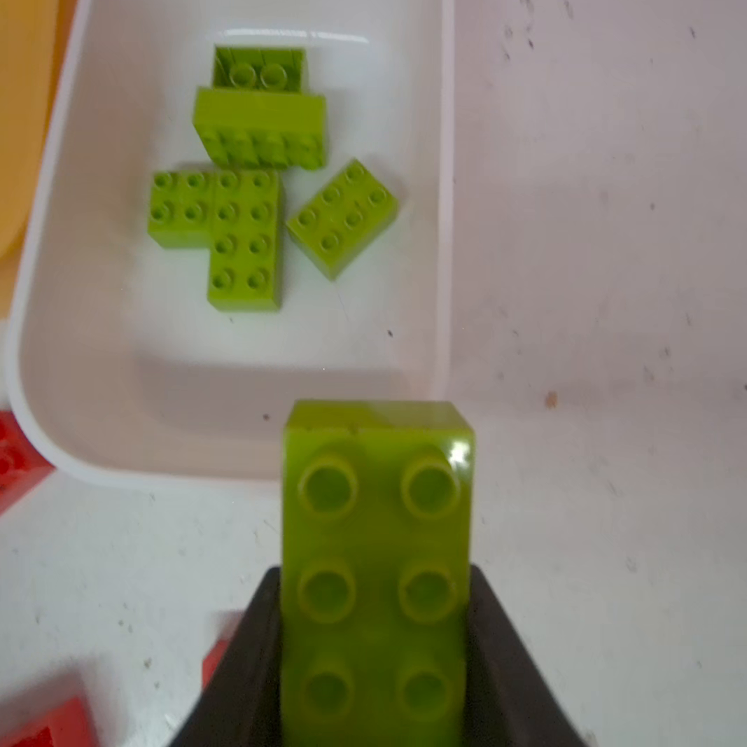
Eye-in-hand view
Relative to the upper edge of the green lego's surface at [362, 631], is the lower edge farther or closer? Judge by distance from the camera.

farther

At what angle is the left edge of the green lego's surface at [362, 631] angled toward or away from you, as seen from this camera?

4° toward

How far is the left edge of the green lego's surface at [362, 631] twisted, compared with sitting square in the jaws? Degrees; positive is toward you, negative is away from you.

3

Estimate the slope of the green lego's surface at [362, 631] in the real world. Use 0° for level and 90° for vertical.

16°

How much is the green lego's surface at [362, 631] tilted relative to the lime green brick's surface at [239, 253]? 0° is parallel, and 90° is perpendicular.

15°

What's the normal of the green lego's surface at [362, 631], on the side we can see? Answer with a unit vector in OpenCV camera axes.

x=0.08, y=0.14, z=-0.99

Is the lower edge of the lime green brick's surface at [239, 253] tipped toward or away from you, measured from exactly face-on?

toward

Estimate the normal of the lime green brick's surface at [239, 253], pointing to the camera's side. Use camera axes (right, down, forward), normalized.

x=0.04, y=-0.12, z=-0.99

